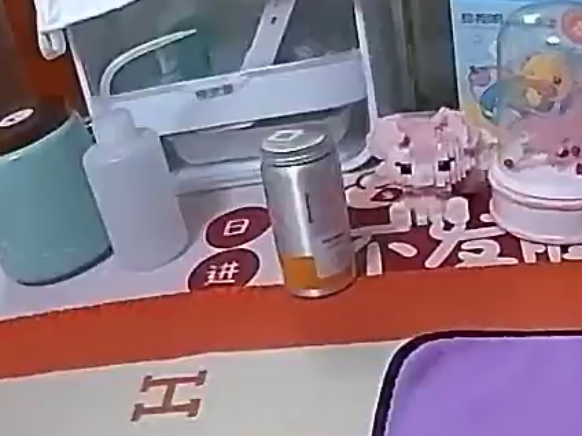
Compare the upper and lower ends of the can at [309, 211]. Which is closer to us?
Upper.

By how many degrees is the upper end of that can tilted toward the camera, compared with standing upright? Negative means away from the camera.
-6

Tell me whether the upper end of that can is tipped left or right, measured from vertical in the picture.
Left.

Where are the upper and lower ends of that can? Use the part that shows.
[293, 125] and [325, 296]

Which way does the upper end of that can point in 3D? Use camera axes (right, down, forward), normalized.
x=-0.19, y=-0.90, z=-0.38

